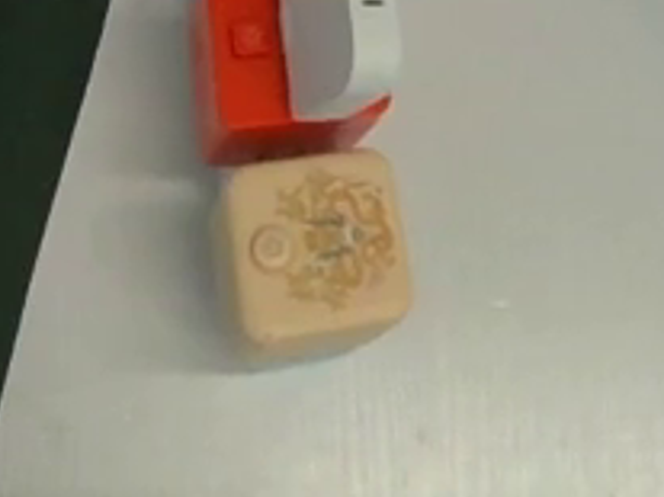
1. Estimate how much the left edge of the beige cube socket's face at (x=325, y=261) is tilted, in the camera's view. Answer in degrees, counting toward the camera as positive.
8
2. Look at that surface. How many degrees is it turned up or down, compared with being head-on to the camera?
9 degrees up
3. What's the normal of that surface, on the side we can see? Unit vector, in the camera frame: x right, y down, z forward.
x=0.14, y=-0.17, z=-0.98
